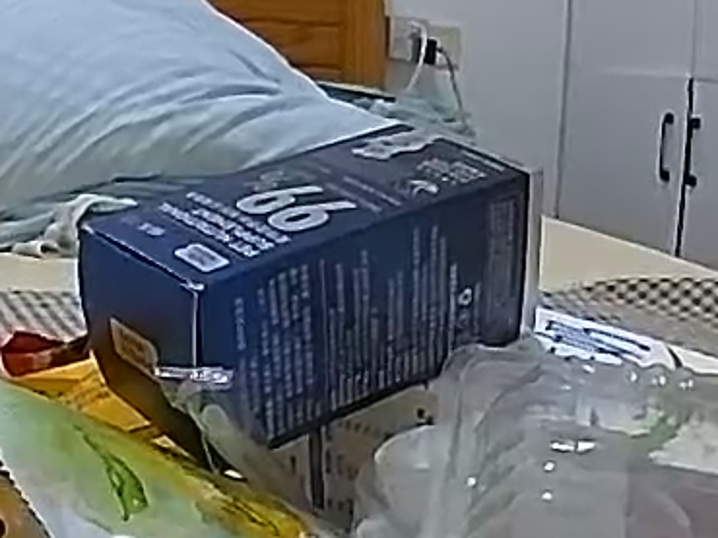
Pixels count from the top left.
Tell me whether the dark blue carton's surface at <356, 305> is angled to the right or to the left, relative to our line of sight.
right
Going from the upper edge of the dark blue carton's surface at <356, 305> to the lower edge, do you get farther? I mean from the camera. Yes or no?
yes
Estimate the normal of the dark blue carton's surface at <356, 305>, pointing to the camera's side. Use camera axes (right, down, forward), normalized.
x=0.77, y=0.07, z=-0.63
